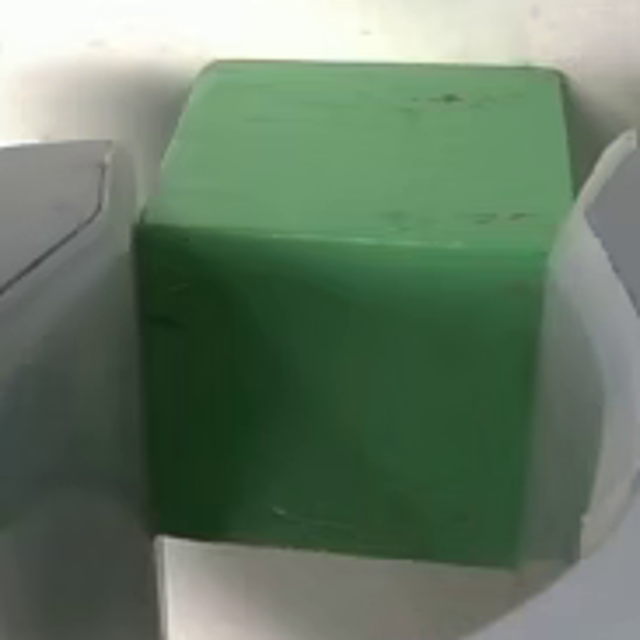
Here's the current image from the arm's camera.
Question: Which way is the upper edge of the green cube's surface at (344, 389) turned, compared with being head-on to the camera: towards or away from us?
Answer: towards

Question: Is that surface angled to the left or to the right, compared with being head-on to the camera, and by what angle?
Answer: 5 degrees left

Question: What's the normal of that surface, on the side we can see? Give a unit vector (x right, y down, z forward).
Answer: x=-0.09, y=0.44, z=-0.89

